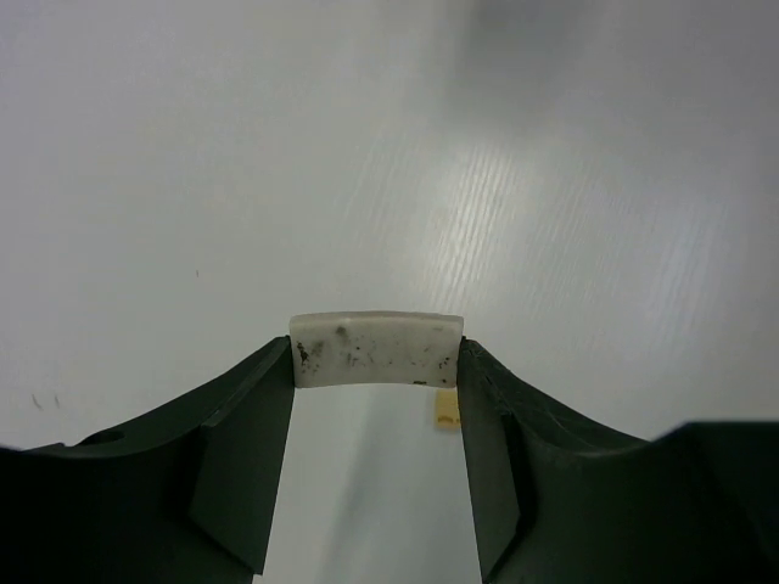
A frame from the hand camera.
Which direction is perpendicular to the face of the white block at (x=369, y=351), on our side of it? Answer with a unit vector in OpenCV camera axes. x=0.05, y=0.23, z=-0.97
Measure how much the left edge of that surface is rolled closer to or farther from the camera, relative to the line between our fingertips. Closer to the camera by 3°.
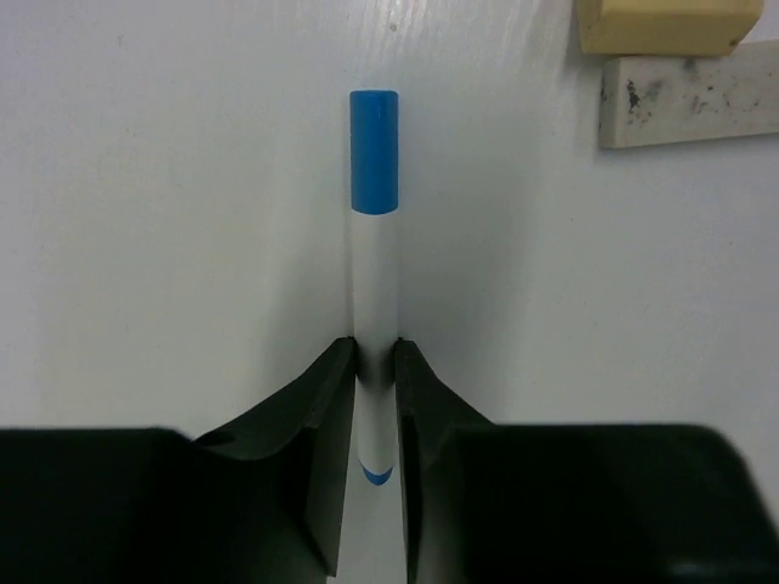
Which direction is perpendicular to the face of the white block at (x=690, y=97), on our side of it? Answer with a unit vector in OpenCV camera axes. x=-0.04, y=0.43, z=-0.90
